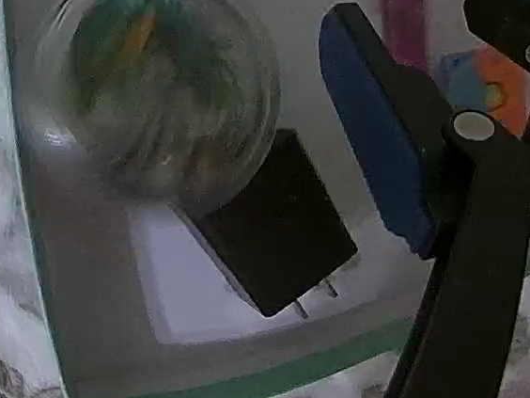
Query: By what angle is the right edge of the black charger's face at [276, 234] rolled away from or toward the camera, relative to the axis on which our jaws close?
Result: away by 12°
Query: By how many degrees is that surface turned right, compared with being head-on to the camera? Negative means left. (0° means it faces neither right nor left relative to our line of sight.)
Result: 25
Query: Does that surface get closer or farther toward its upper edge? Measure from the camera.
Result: closer
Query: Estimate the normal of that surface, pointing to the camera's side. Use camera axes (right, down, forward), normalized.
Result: x=0.39, y=0.18, z=-0.90
